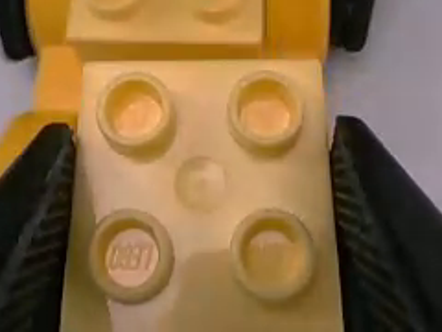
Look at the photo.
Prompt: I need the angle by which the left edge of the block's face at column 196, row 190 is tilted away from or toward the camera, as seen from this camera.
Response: 0°

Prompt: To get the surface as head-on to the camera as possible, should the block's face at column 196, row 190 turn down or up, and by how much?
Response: turn it 10° down

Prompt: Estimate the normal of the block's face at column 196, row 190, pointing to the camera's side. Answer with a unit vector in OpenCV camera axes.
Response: (0.04, -0.20, -0.98)

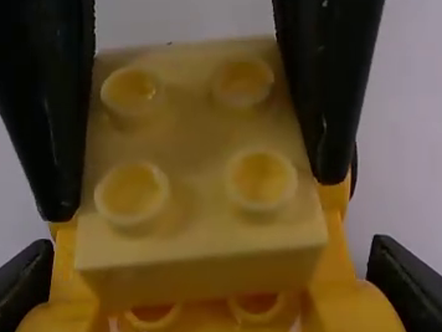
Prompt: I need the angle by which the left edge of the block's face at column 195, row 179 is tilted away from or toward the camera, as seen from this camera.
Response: 3° away

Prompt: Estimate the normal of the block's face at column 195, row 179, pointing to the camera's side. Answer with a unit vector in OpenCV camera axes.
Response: (-0.01, -0.28, -0.96)

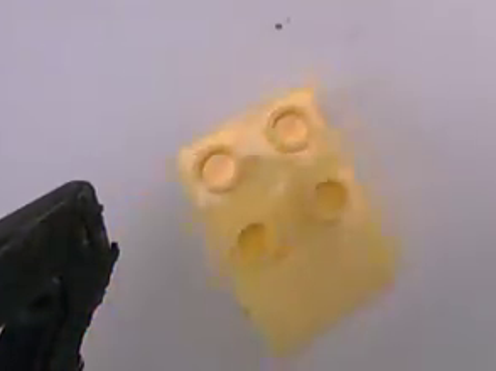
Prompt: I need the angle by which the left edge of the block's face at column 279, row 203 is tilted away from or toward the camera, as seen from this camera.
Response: 2° toward

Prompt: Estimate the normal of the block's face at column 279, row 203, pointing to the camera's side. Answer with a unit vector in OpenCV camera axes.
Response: (0.00, -0.04, -1.00)

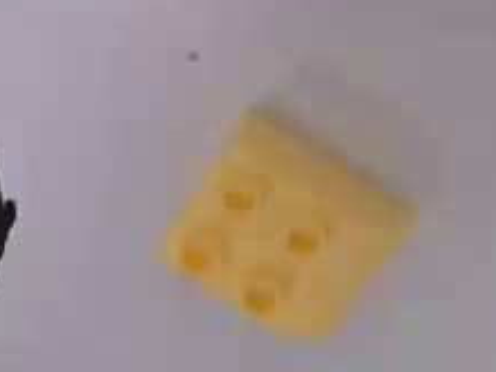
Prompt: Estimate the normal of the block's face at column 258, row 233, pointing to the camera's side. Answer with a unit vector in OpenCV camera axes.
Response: (-0.15, 0.44, -0.89)

